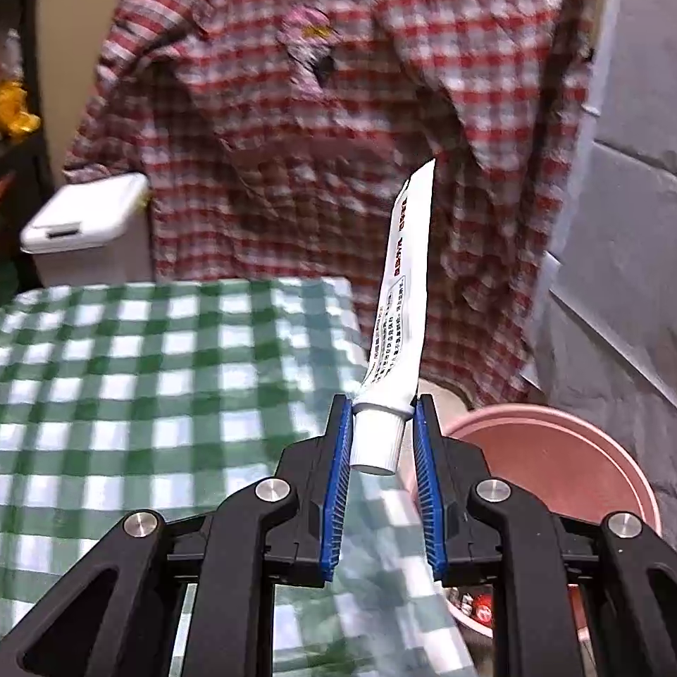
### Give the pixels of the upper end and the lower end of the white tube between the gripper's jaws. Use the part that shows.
(422, 159) and (375, 473)

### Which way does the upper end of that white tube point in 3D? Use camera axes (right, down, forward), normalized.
x=0.20, y=-0.79, z=0.58

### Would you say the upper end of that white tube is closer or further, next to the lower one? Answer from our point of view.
Further

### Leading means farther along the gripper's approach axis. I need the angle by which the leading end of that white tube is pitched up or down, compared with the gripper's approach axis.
Up by 32 degrees

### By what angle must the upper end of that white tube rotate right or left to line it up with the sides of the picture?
Turn it left by 9 degrees

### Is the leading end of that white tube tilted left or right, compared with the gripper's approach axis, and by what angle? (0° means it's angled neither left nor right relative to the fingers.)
Right by 9 degrees

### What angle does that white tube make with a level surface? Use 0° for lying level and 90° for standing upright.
12 degrees

